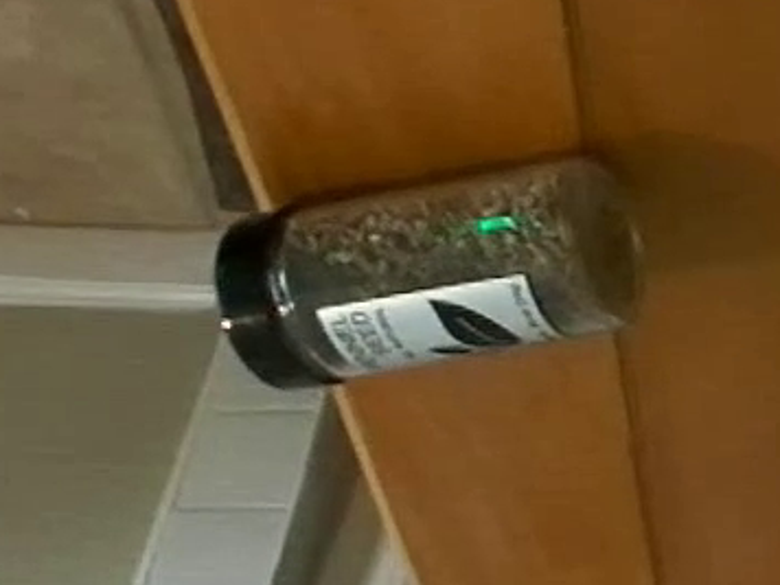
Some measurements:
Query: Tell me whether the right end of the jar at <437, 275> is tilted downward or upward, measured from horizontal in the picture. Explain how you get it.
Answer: Ends: right <635, 233>; left <221, 322>
Result: up
